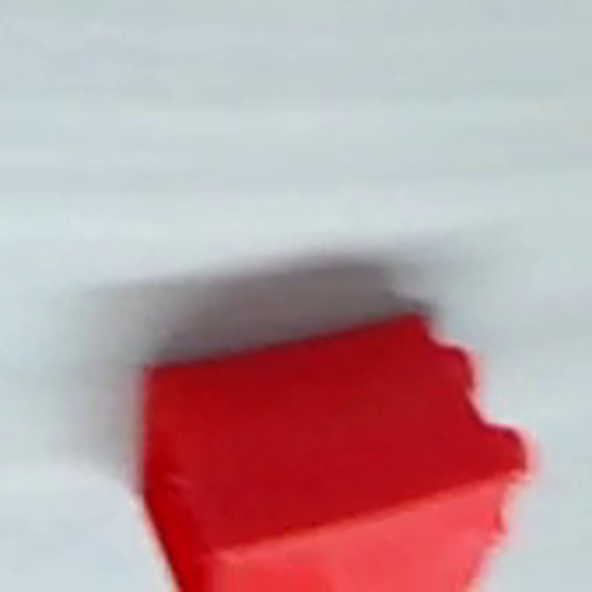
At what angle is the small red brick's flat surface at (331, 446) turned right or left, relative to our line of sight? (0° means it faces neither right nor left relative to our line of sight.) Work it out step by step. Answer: Normal (right, down, forward): (0.12, -0.67, -0.73)
Result: Right by 10 deg
